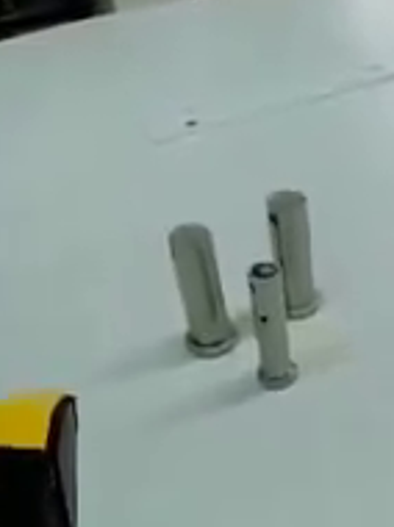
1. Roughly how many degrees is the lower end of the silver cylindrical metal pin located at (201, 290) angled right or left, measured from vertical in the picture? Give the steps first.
Ends: lower (216, 355); upper (186, 224)
Result: 13 degrees right
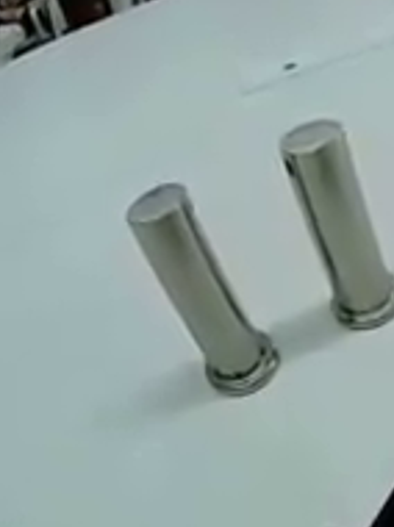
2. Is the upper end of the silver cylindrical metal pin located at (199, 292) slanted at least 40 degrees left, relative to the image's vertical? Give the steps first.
Ends: upper (148, 191); lower (258, 387)
Result: No
